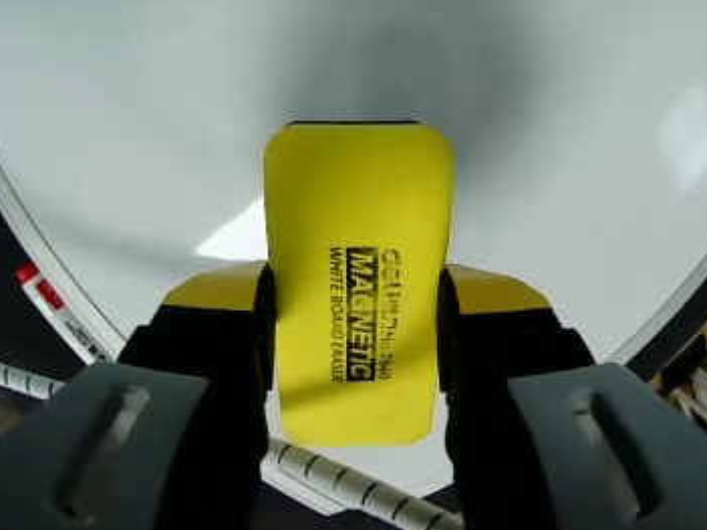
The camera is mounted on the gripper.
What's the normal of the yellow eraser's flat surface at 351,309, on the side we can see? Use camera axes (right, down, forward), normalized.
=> (-0.02, 0.35, -0.94)
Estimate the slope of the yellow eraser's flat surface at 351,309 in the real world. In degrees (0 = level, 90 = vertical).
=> 6 degrees
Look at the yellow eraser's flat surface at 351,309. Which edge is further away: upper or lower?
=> the lower edge
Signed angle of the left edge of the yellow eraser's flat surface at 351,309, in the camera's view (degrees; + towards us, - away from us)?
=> -2
